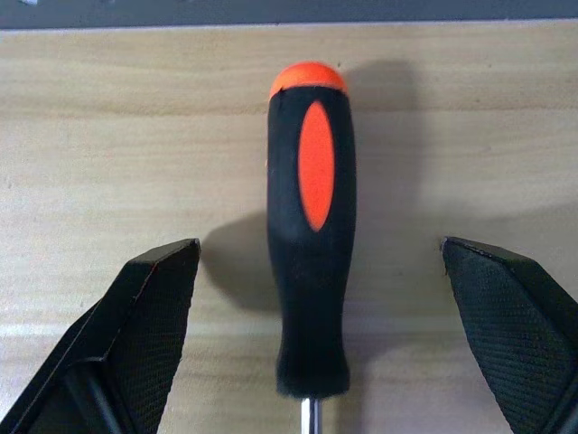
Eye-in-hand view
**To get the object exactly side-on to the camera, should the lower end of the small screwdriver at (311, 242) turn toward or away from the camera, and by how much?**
Turn it 2 degrees away from the camera.

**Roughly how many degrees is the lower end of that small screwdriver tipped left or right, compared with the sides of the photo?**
0 degrees.

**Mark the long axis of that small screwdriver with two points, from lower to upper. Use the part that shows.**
(312, 433) and (310, 61)

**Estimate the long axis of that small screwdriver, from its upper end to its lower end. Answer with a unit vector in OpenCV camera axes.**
x=0.00, y=1.00, z=-0.10

